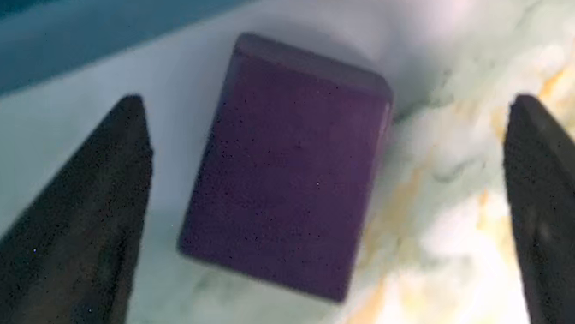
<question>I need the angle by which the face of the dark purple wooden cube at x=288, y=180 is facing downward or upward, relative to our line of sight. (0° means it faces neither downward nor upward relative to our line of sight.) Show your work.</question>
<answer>Normal (right, down, forward): (0.02, 0.32, -0.95)
Result: down by 20 degrees</answer>
